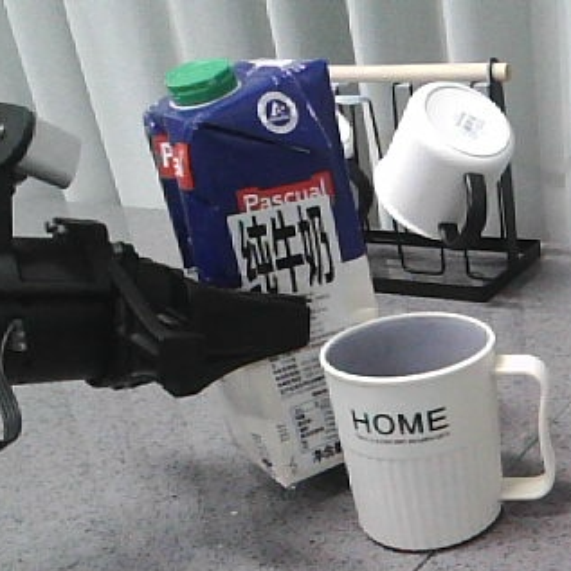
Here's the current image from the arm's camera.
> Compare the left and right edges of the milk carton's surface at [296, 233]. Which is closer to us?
left
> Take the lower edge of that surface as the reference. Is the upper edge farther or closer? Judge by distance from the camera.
closer
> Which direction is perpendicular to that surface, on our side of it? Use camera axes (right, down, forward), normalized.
x=0.40, y=0.19, z=-0.90
